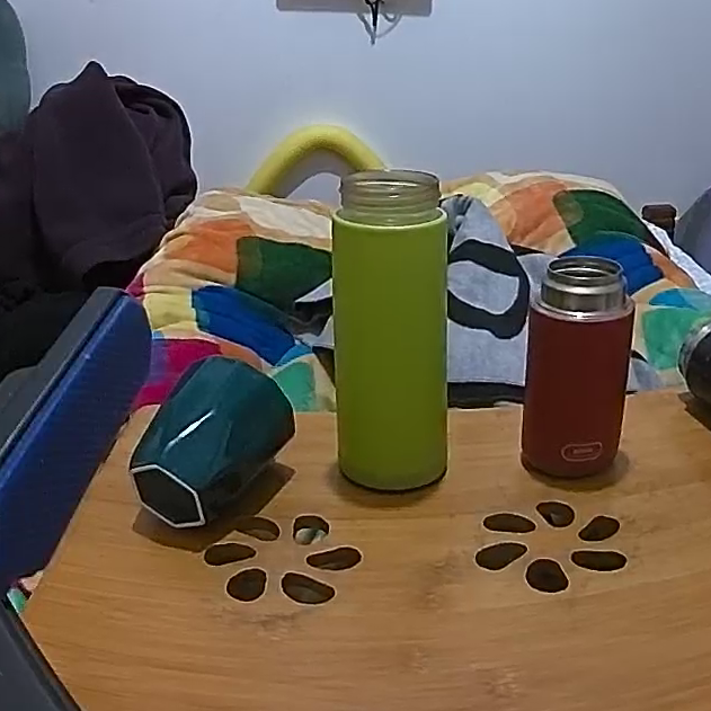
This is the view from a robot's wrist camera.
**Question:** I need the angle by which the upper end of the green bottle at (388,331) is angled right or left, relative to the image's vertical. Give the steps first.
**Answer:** Ends: upper (385,171); lower (392,490)
Result: left by 1 deg

